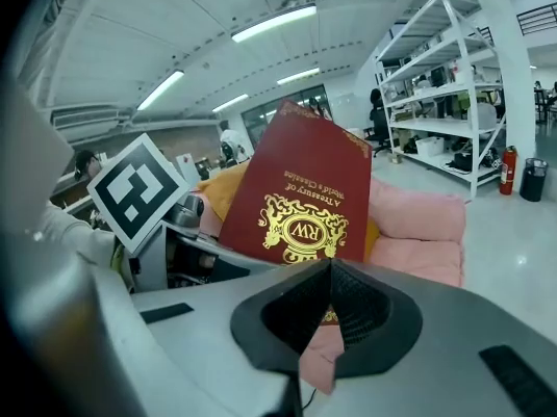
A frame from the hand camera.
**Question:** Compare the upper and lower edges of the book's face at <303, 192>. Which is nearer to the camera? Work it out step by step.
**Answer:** Normal (right, down, forward): [0.17, -0.12, -0.98]
Result: Lower

